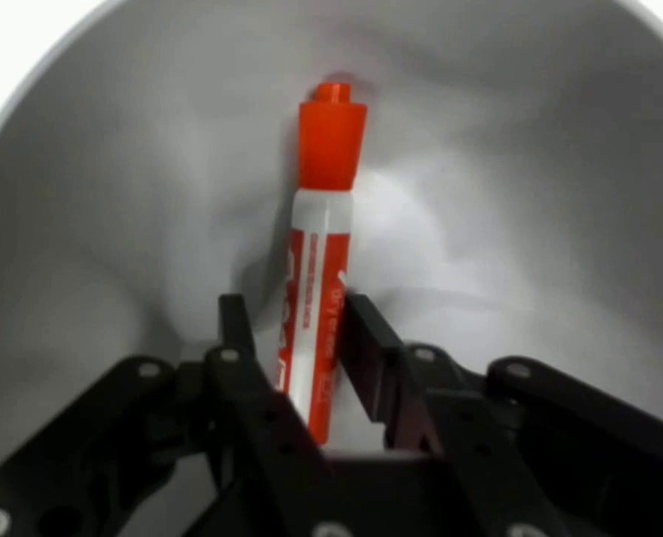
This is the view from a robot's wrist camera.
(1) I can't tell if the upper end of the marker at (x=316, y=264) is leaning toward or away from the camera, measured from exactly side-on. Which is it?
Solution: Toward the camera
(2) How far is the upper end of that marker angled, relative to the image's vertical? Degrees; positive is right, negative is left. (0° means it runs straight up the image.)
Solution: 5
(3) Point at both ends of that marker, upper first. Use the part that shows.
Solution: (x=333, y=83) and (x=300, y=441)
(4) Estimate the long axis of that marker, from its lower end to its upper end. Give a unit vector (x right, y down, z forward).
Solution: (0.09, -0.98, -0.18)
